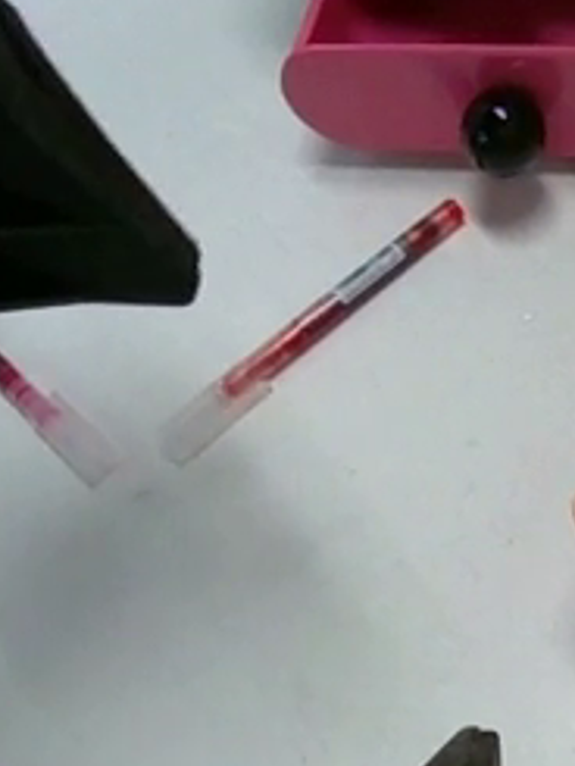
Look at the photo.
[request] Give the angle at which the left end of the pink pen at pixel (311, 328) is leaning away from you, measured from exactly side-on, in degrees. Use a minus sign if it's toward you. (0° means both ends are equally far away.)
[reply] -4
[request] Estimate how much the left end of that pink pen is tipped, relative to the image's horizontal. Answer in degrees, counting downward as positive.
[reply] 40
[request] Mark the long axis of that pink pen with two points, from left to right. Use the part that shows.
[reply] (162, 453) and (459, 205)
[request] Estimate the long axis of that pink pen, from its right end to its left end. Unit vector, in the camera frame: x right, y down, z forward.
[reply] [-0.76, 0.65, -0.03]
